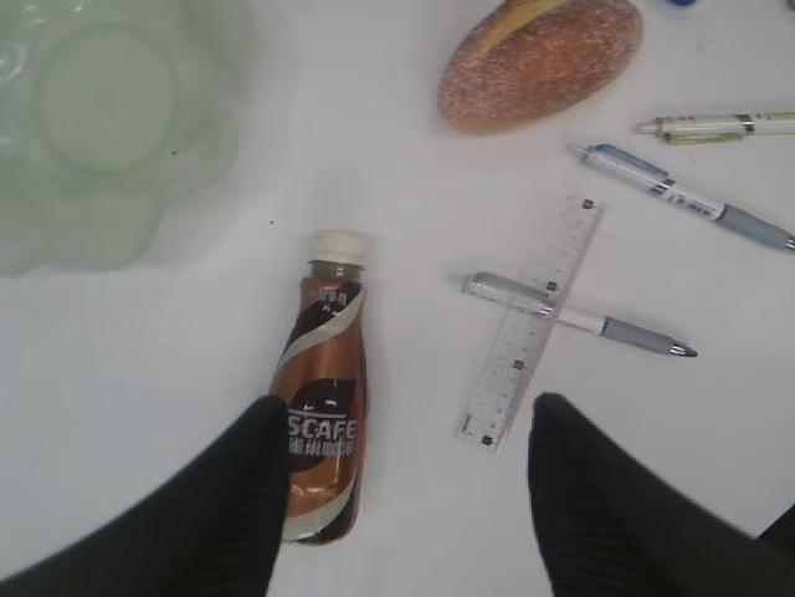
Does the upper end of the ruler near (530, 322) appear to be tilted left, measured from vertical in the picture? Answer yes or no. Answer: no
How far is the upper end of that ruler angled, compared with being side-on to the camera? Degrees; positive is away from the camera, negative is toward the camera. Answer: -3
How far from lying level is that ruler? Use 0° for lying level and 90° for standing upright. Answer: 2 deg
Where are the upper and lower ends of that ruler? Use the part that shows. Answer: (586, 198) and (474, 446)
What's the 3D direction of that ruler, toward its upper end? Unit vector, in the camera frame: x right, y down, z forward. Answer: x=0.40, y=-0.91, z=-0.10
